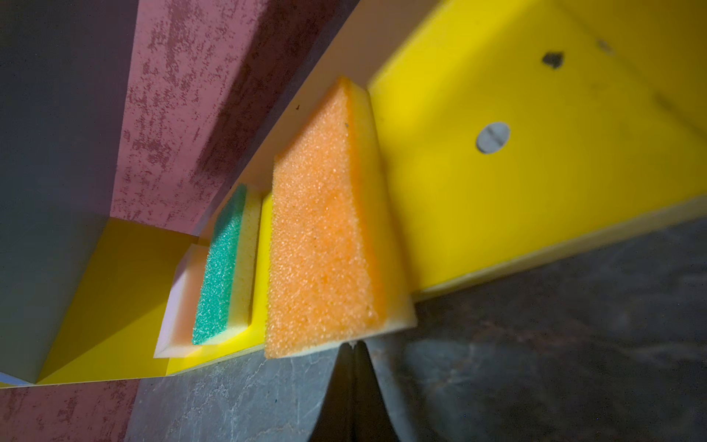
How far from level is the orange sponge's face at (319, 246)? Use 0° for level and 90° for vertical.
3°
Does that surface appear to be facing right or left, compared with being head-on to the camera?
left
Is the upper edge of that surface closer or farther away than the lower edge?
farther away
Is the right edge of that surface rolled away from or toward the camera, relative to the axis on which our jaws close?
toward
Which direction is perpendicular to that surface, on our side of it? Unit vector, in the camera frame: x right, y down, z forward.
(-0.71, -0.25, -0.65)
